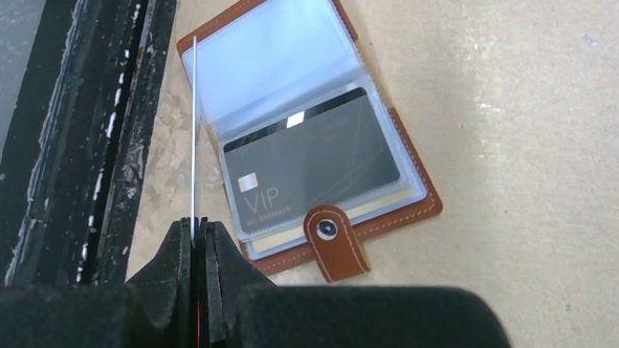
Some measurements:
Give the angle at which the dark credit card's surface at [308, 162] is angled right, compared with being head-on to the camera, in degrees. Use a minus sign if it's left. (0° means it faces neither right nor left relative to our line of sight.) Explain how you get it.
Normal (right, down, forward): x=-0.29, y=-0.23, z=-0.93
Result: -18
